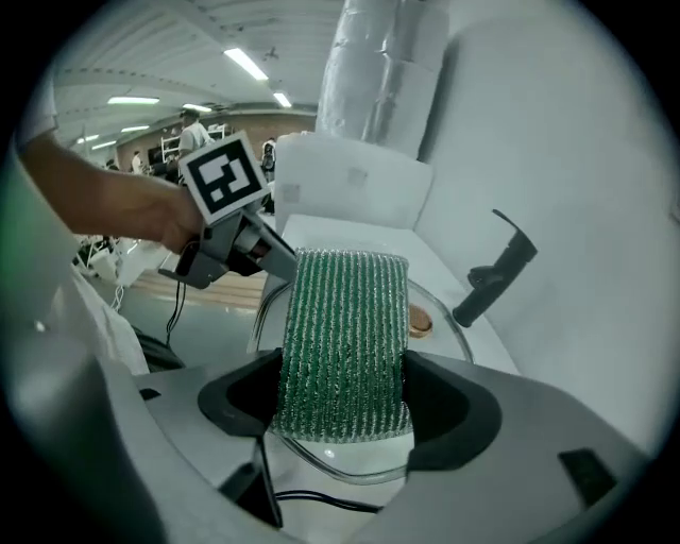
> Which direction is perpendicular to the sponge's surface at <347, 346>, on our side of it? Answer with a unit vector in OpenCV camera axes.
x=0.03, y=-0.43, z=-0.90
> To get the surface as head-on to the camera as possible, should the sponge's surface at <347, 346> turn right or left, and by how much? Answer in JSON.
{"turn": "left", "degrees": 4}
